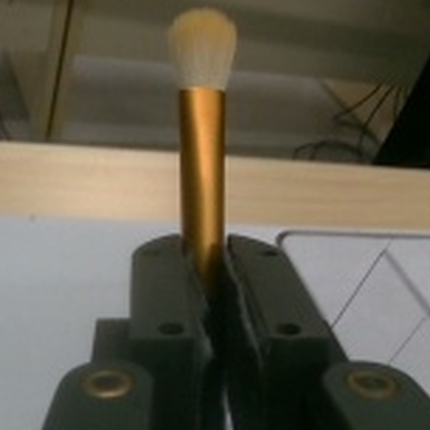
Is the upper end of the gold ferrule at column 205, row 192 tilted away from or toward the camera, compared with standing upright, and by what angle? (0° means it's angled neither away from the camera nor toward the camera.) away by 34 degrees
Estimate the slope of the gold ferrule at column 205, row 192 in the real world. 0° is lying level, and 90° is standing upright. 50 degrees
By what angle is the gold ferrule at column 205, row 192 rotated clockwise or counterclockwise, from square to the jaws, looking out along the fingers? counterclockwise by 1 degree
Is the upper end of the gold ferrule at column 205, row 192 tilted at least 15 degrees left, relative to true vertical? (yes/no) yes
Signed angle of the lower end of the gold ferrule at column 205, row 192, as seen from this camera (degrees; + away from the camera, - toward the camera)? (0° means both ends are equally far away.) 0
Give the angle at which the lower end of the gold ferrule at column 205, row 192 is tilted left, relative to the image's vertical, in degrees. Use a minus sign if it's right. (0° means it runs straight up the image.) 0
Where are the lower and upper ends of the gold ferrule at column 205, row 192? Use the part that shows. column 205, row 293 and column 205, row 87
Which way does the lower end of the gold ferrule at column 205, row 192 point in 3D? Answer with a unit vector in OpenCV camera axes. (0.00, 1.00, 0.03)
